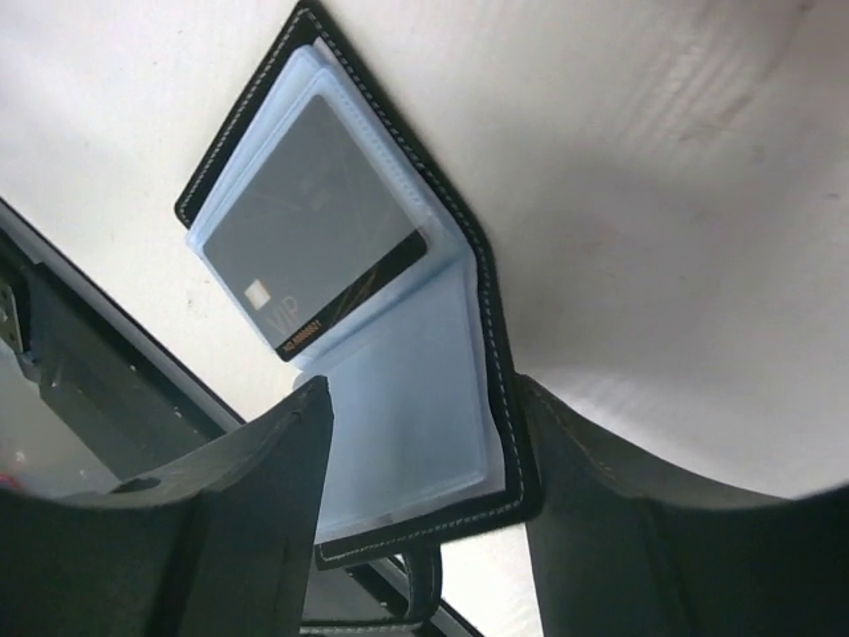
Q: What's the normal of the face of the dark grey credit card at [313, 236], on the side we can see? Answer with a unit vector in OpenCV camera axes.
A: [-0.51, 0.38, -0.78]
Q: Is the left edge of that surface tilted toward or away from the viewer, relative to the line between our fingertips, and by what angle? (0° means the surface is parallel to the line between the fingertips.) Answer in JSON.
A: {"direction": "away", "degrees": 30}
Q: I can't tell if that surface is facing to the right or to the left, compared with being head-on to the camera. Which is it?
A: left
